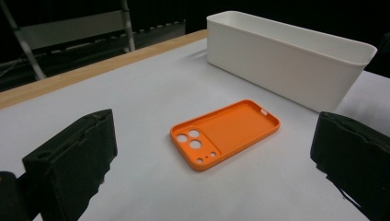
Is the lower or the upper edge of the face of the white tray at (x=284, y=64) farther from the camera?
the lower edge

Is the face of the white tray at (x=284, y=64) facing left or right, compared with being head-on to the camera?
left

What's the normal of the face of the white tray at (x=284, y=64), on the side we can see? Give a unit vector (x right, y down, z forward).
(-0.69, 0.49, -0.54)

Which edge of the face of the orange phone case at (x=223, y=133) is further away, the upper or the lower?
the upper edge

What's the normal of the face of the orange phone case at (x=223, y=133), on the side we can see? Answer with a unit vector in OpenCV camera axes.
(0.04, -0.76, -0.65)

